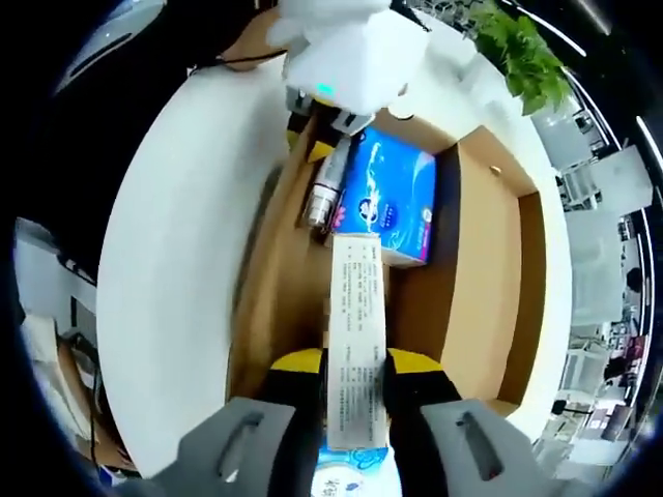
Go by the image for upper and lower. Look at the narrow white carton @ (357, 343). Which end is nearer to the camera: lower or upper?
Lower.
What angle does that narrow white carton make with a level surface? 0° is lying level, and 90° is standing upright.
22 degrees.
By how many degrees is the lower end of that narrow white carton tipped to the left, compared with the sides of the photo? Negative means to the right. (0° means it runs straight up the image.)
1
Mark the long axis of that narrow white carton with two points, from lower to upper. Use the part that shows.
(354, 449) and (357, 235)
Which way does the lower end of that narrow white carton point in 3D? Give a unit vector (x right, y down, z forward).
x=-0.07, y=0.82, z=-0.57
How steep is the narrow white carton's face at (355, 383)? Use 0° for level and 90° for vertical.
28 degrees.
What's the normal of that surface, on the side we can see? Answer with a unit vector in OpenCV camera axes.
x=0.01, y=-0.60, z=-0.80
